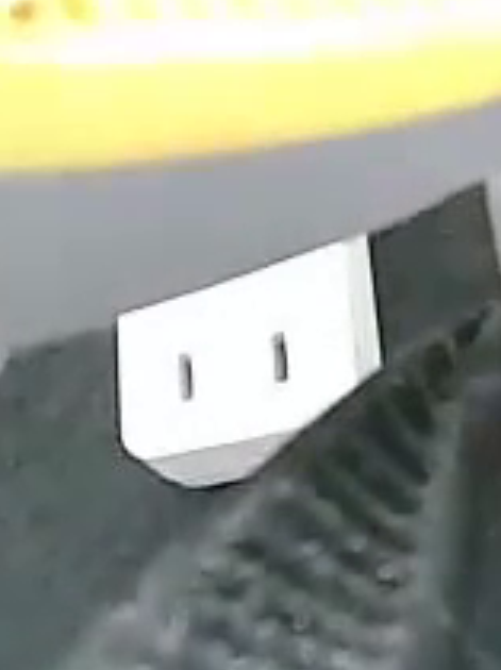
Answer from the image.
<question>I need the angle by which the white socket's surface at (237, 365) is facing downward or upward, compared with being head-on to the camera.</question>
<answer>upward by 18°</answer>
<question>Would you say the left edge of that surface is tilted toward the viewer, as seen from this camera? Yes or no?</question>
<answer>no</answer>
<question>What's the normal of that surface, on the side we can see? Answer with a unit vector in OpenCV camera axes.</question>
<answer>(-0.29, -0.32, -0.90)</answer>
